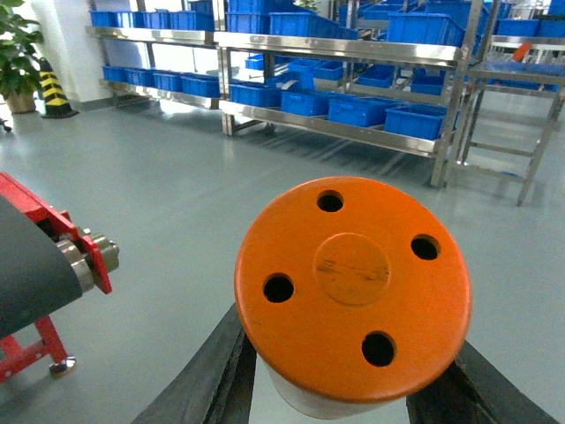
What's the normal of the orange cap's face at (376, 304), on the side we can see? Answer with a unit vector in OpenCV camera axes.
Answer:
(-0.02, -0.26, -0.96)
